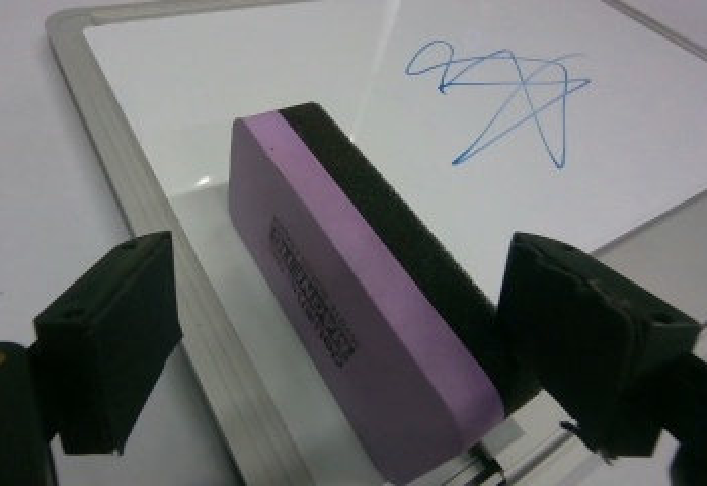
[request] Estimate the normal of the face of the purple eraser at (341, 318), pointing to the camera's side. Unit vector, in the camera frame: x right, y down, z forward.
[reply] [-0.78, 0.30, -0.55]
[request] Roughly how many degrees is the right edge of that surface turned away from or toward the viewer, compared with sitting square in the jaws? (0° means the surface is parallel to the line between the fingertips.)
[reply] toward by 57 degrees
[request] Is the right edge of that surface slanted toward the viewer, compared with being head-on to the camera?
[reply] yes
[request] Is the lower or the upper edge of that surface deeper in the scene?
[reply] lower
